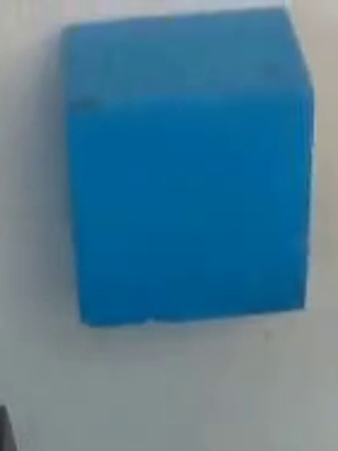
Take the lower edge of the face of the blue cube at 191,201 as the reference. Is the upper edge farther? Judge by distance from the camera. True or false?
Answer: false
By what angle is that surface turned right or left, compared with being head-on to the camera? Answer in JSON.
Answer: {"direction": "right", "degrees": 5}
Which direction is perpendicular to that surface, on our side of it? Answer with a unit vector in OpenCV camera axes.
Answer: [0.07, 0.41, -0.91]
